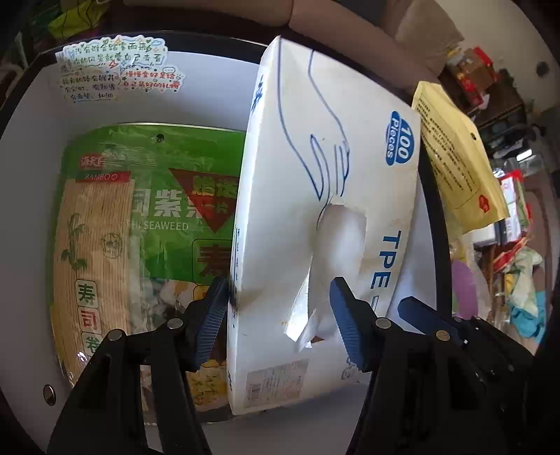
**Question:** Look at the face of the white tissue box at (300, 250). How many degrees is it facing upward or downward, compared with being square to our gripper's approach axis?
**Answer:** 7 degrees upward.

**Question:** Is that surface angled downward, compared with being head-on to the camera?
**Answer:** Yes.

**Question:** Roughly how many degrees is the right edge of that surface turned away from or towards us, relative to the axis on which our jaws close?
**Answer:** 21 degrees away from us.

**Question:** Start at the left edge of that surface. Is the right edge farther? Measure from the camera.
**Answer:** Yes.

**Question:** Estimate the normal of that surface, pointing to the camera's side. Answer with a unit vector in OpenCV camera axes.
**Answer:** (0.37, 0.15, -0.91)

